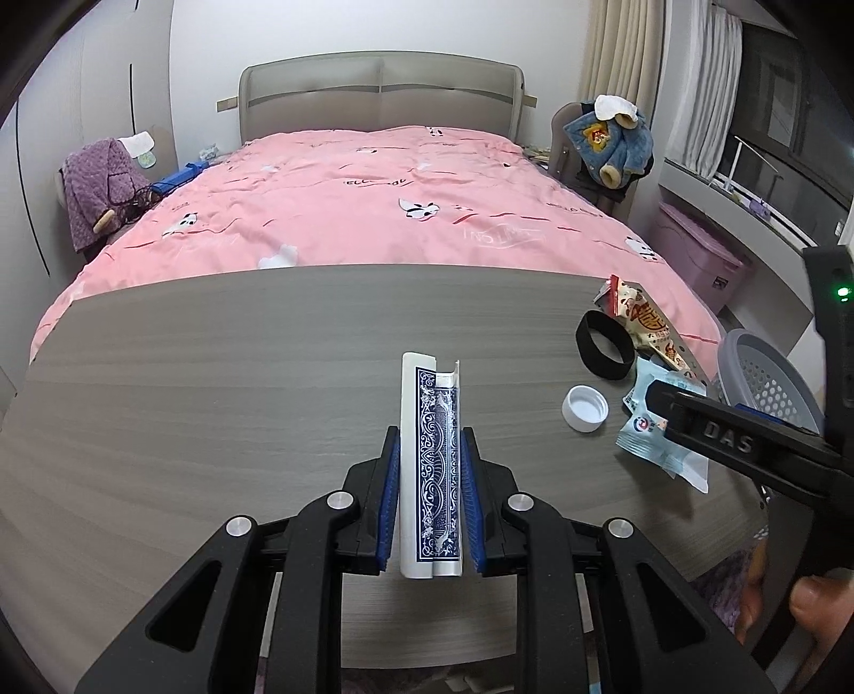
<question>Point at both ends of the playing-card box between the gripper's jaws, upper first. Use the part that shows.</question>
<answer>[429, 352] and [431, 579]</answer>
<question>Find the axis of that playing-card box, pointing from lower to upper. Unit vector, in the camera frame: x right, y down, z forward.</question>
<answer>x=-0.01, y=-0.81, z=0.58</answer>
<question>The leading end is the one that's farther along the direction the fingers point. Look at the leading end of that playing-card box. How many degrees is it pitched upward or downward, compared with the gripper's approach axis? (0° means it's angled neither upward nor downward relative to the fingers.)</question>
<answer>42 degrees up.</answer>
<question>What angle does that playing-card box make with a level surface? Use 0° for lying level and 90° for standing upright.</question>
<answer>10 degrees.</answer>
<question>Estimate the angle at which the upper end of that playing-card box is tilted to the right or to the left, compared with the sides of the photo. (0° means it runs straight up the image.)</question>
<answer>1 degree left.</answer>
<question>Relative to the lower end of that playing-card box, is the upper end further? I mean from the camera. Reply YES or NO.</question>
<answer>YES</answer>
